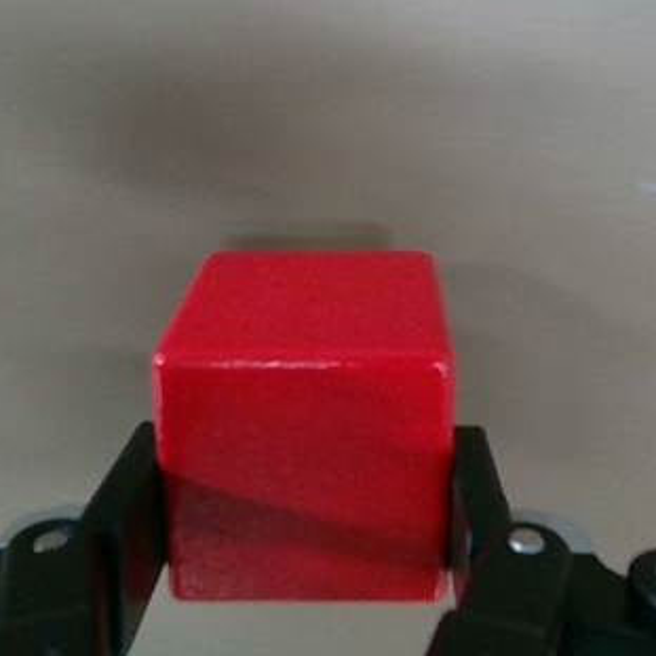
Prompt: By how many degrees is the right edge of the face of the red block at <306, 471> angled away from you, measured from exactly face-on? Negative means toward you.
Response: -4

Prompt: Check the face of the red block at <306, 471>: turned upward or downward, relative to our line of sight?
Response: Down.

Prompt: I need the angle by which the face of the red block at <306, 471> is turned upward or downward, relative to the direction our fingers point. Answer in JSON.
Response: {"direction": "down", "degrees": 7}

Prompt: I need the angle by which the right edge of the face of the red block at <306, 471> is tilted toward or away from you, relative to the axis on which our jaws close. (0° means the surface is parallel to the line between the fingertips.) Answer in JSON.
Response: {"direction": "none", "degrees": 0}

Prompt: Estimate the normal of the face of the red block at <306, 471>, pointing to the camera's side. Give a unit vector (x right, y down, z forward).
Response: [-0.04, 0.40, -0.92]

